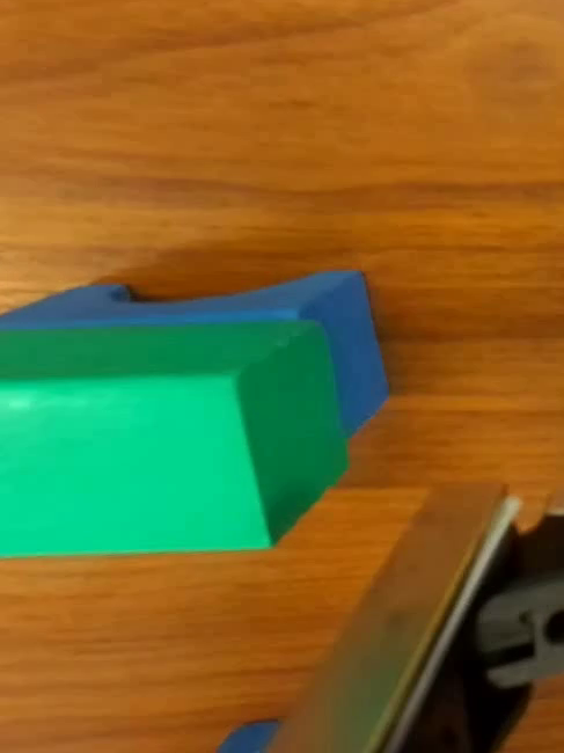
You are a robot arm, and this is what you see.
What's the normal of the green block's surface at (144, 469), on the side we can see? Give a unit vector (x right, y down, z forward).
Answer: x=-0.40, y=0.34, z=-0.85
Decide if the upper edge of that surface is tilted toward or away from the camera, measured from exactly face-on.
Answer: toward
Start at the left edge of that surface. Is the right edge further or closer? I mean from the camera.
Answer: closer
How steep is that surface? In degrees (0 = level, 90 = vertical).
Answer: 4°
